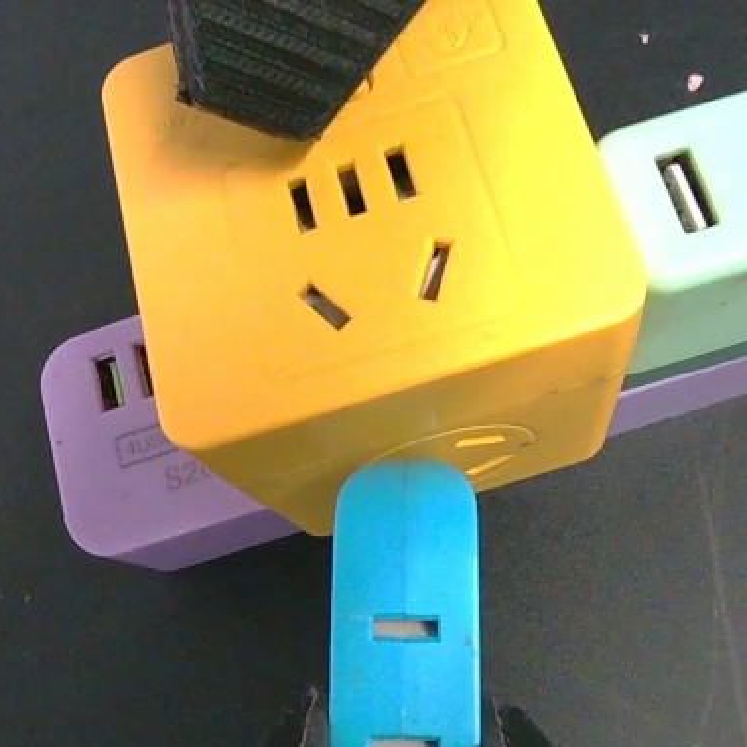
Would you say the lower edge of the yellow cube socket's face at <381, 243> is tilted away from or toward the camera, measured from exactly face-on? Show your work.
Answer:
Normal (right, down, forward): [-0.16, -0.34, -0.93]
Result: toward the camera
